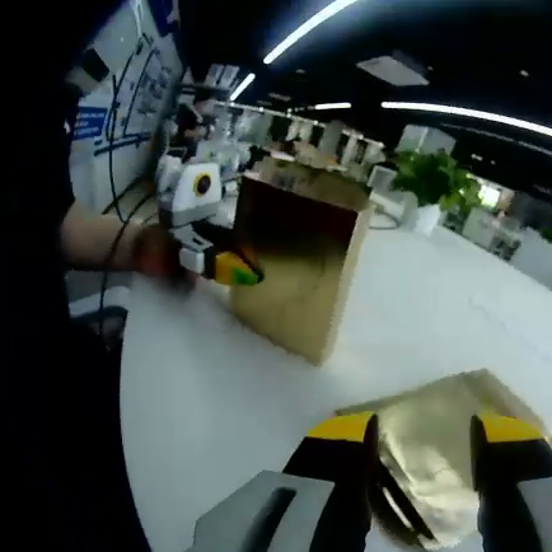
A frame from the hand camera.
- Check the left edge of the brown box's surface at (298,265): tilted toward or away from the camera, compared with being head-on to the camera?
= Away from the camera.
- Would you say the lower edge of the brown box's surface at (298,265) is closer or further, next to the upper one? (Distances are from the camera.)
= Further.
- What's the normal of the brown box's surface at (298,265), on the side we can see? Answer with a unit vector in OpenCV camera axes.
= (-0.58, 0.32, -0.75)
